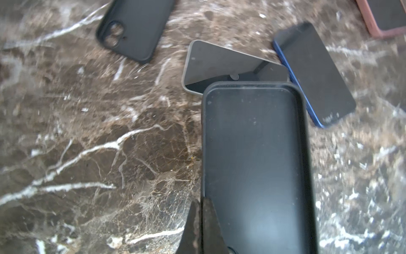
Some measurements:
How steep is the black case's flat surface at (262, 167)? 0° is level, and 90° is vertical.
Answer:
5 degrees
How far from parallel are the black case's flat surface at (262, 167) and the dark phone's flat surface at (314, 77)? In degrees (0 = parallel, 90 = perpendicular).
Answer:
4 degrees
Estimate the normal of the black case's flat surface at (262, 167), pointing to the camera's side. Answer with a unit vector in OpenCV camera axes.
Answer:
x=0.03, y=-0.14, z=-0.99
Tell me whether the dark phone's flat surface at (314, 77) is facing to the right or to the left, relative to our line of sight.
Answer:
to the right
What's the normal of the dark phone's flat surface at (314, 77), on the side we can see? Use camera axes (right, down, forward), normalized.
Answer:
x=0.10, y=-0.13, z=-0.99
